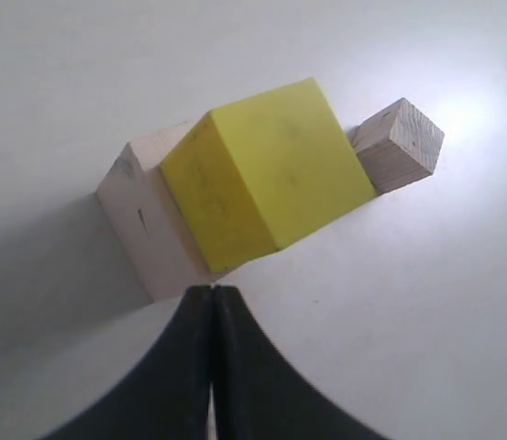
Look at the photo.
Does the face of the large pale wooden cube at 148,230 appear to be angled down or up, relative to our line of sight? down
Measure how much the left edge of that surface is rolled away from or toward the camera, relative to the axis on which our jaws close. 50° away
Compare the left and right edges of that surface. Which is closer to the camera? right
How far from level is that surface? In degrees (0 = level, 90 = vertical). 90°
